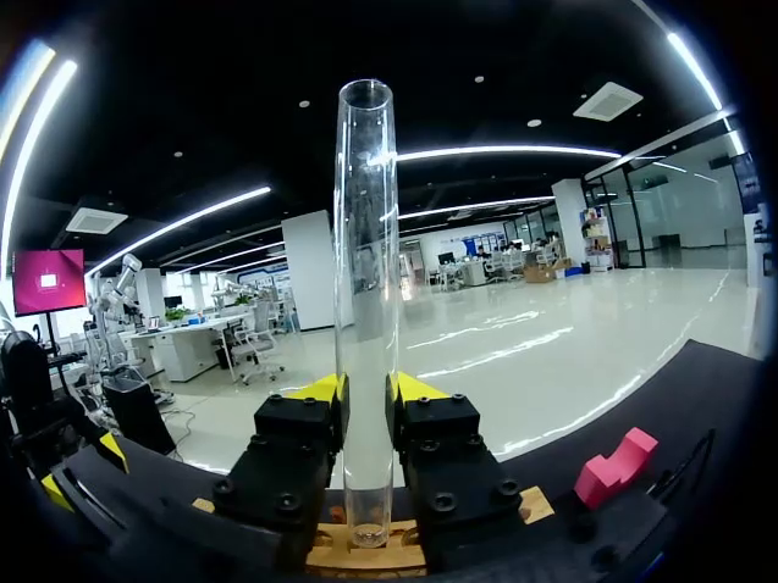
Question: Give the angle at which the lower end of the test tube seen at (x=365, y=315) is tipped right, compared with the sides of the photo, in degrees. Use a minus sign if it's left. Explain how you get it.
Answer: Ends: lower (x=368, y=547); upper (x=367, y=79)
Result: 0

